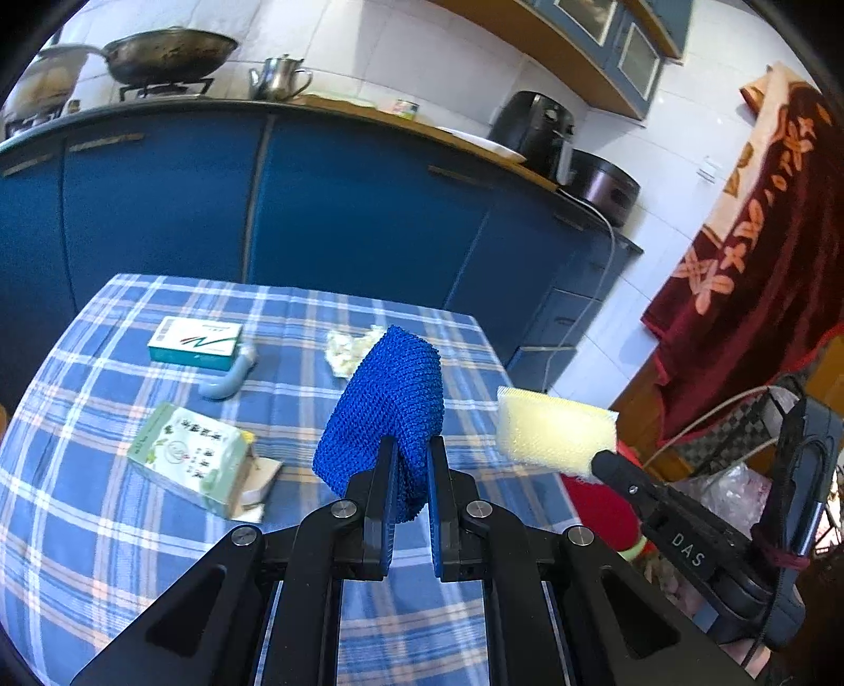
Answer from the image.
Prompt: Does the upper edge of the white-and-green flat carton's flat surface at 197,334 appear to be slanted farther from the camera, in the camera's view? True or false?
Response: True

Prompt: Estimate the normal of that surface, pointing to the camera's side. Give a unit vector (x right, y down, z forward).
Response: x=0.33, y=-0.76, z=-0.56

